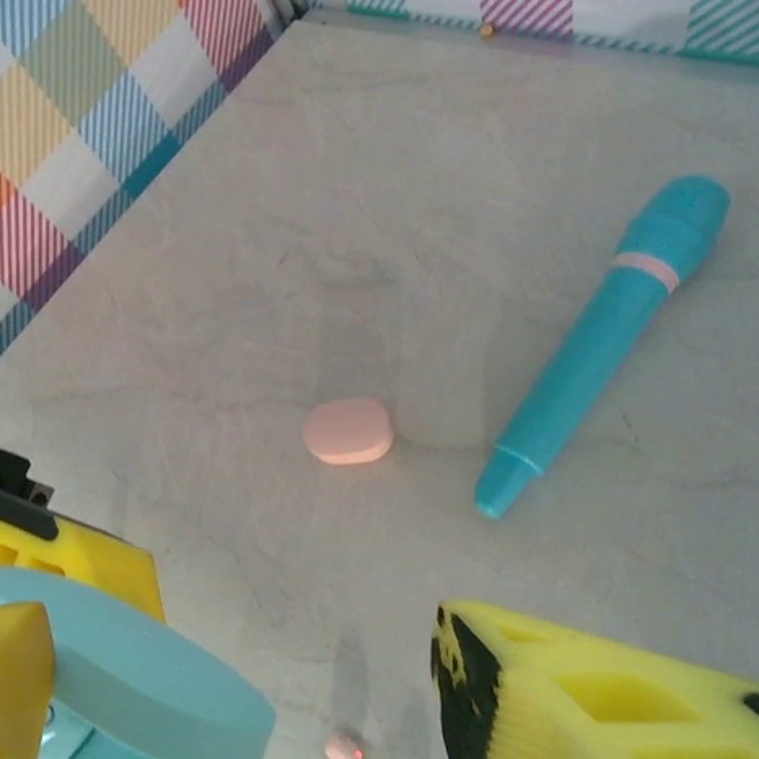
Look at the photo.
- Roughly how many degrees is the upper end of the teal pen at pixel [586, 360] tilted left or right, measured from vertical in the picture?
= Right by 34 deg
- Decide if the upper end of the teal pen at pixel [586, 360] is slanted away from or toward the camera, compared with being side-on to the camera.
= Away from the camera
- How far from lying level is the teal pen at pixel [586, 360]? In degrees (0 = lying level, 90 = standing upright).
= 4 deg
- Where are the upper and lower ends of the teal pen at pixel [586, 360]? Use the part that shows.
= [708, 178] and [482, 513]
